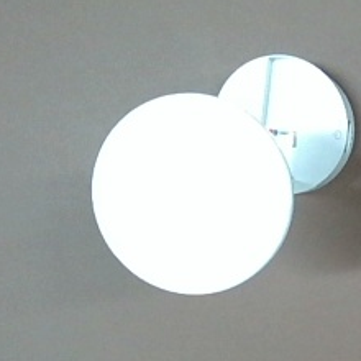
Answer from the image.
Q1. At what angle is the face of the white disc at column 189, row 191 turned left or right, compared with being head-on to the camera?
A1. 17 degrees left.

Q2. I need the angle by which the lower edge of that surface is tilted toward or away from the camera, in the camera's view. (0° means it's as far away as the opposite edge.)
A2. 2 degrees toward the camera.

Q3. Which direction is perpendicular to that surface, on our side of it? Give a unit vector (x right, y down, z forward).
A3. [-0.30, -0.05, -0.95]

